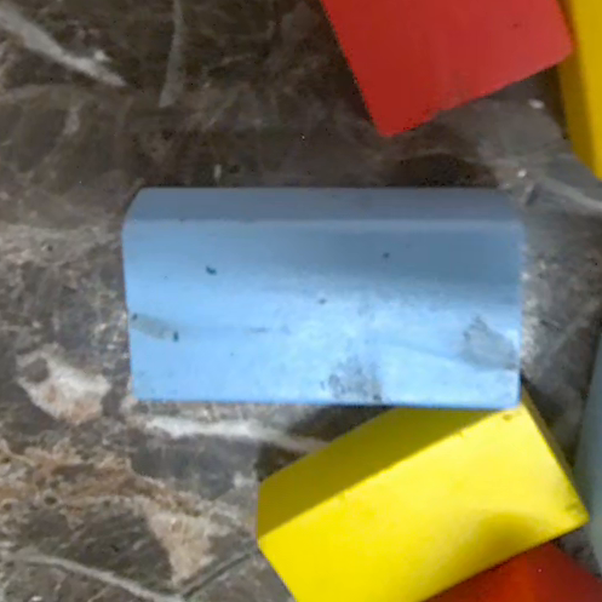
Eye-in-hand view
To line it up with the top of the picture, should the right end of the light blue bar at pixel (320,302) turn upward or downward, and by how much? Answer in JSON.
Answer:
{"turn": "up", "degrees": 2}
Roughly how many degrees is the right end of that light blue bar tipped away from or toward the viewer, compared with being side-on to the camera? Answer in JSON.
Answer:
{"direction": "none", "degrees": 0}
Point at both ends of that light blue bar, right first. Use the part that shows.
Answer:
(528,310) and (121,295)
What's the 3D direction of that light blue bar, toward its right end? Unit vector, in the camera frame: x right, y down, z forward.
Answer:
x=1.00, y=0.02, z=-0.02
